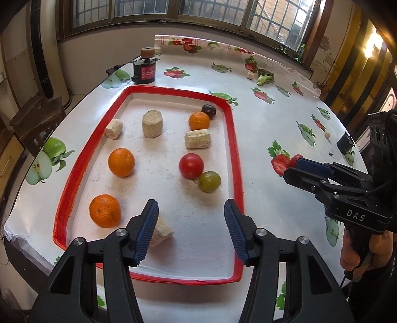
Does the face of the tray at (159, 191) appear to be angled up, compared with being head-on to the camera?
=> yes
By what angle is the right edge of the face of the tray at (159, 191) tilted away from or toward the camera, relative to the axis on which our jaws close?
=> away from the camera by 8°
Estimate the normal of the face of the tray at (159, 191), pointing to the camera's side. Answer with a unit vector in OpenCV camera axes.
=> (0.19, -0.57, -0.80)
